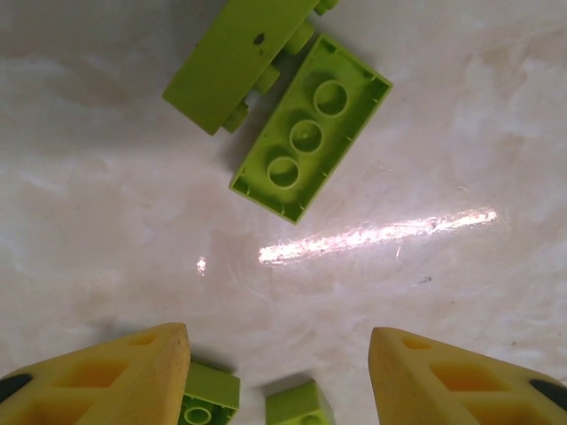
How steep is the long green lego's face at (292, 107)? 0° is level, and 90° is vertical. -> 4°
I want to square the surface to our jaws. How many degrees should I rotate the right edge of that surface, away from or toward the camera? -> Turn it away from the camera by 1°
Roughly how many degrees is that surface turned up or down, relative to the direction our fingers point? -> Up by 4°
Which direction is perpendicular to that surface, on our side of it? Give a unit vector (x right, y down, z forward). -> [0.00, 0.37, -0.93]
